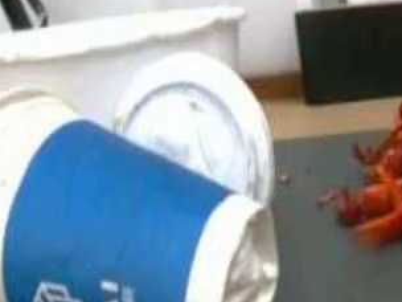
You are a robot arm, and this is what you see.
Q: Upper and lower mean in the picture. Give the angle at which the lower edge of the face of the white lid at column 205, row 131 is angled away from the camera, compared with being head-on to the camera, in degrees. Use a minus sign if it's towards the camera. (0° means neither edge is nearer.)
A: -5
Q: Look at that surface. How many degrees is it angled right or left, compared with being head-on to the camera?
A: Left by 7 deg
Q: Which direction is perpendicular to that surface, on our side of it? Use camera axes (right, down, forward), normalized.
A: (-0.13, -0.07, -0.99)
